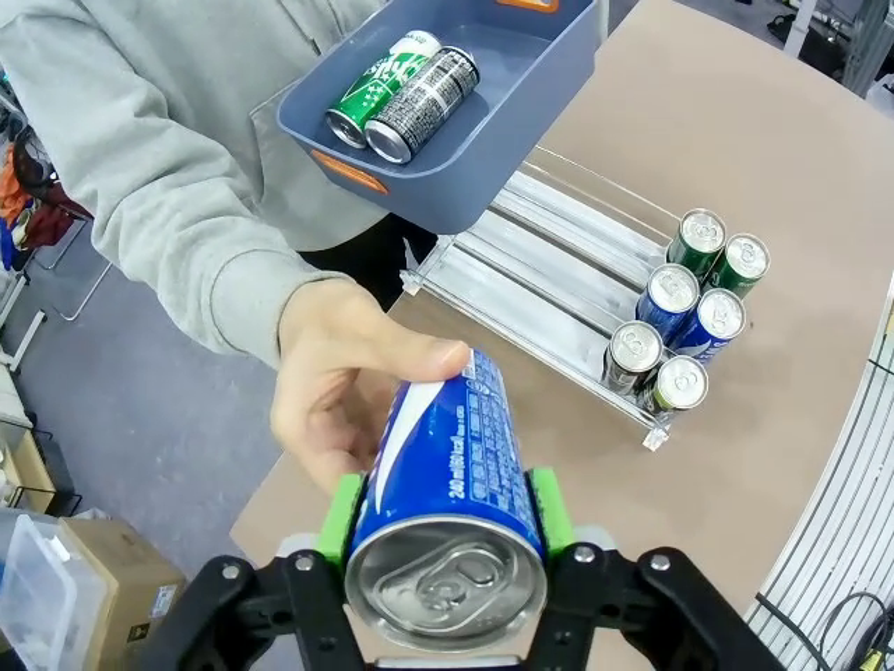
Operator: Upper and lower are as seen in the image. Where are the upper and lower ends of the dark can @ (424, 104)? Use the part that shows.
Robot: (471, 58) and (378, 153)
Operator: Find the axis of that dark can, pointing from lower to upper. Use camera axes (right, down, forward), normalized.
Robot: x=0.60, y=-0.79, z=0.15
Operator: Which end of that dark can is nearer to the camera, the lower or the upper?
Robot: The lower end
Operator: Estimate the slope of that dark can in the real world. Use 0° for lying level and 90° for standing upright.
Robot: 1 degree
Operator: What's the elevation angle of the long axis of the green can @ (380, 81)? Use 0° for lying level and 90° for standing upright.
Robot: 3 degrees
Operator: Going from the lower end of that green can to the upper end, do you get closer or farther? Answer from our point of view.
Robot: Farther
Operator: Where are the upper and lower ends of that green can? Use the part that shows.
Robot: (430, 33) and (332, 132)
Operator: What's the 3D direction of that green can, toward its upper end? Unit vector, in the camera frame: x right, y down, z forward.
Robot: x=0.61, y=-0.79, z=0.08
